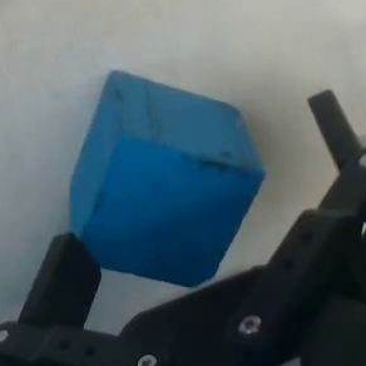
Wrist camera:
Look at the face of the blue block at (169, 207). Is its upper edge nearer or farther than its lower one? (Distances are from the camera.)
Nearer.
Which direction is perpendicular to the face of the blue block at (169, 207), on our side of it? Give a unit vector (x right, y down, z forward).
[0.13, 0.48, -0.87]
